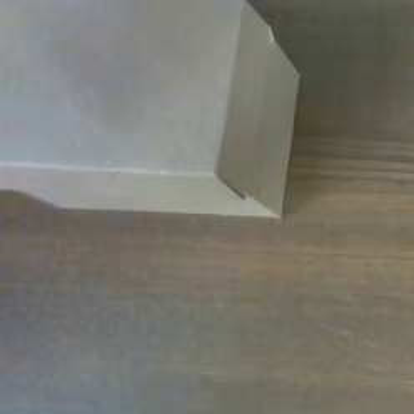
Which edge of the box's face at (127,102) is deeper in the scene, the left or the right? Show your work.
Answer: Normal (right, down, forward): x=-0.48, y=-0.32, z=-0.82
Result: the left edge
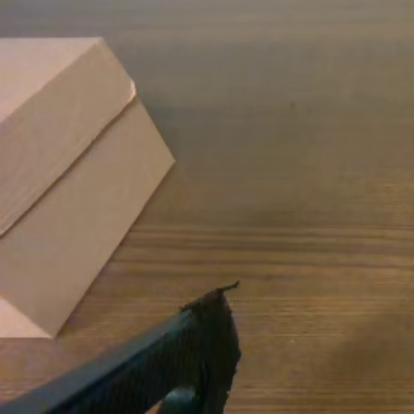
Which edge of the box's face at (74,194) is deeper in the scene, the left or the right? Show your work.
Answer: Normal (right, down, forward): x=0.89, y=0.05, z=-0.46
Result: the right edge
